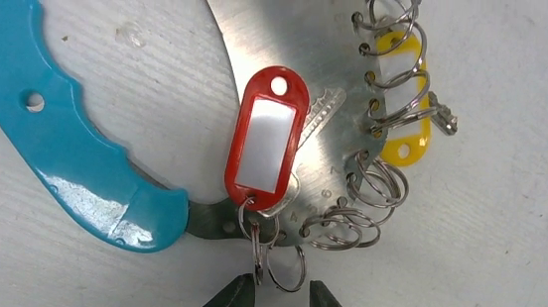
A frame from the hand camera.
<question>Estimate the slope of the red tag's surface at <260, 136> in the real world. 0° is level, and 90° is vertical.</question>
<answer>4°.</answer>
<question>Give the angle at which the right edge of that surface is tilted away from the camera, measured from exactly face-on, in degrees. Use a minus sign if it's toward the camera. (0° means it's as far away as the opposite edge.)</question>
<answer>7</answer>
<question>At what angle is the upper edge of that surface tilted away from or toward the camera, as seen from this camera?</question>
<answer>3° away from the camera.</answer>
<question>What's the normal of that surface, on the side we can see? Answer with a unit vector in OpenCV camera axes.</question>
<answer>[0.16, -0.01, -0.99]</answer>
